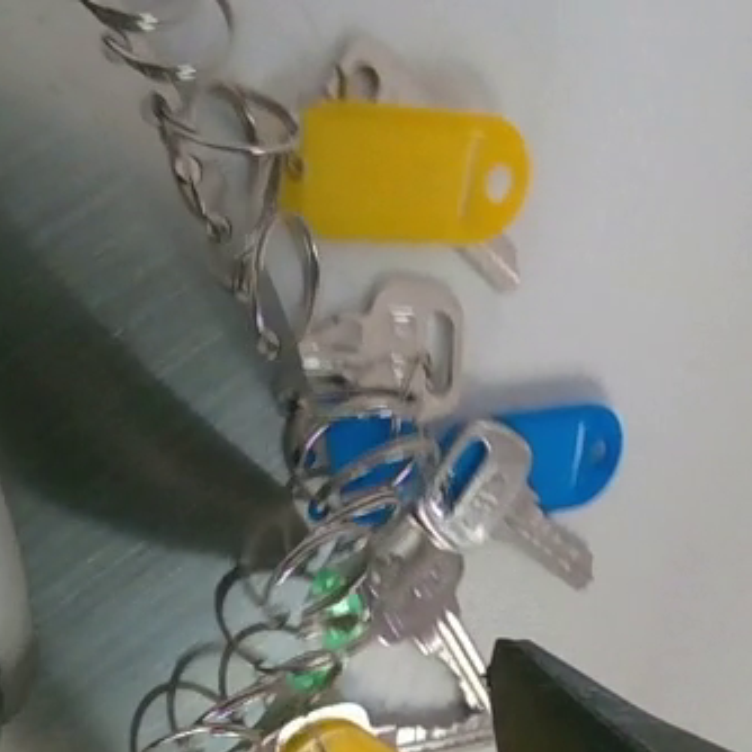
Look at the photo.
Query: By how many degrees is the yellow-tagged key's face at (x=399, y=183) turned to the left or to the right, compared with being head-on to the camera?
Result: right by 22°
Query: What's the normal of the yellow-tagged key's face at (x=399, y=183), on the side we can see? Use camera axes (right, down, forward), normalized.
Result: [0.35, 0.17, -0.92]
